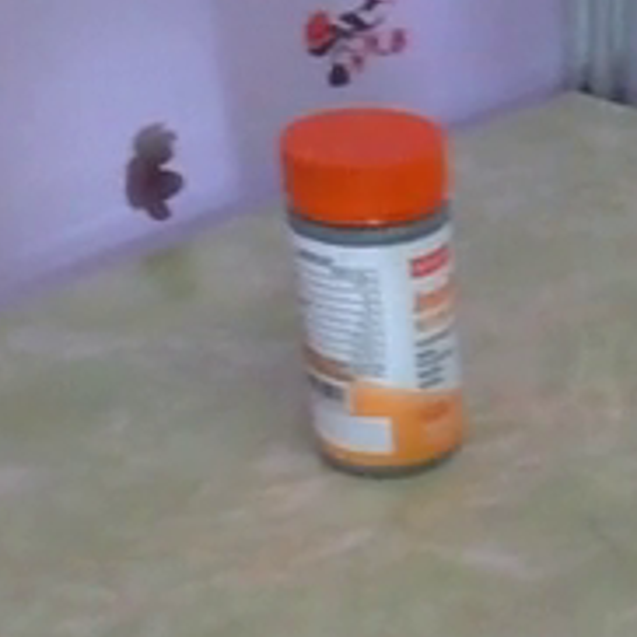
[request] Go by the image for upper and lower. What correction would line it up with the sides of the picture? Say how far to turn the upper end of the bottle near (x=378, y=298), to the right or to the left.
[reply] turn it 5 degrees to the right
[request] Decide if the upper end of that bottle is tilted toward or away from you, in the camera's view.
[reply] toward me
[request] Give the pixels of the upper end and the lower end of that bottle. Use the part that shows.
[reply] (x=362, y=109) and (x=392, y=474)
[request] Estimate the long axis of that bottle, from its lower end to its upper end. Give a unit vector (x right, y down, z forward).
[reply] [-0.08, -0.92, -0.39]
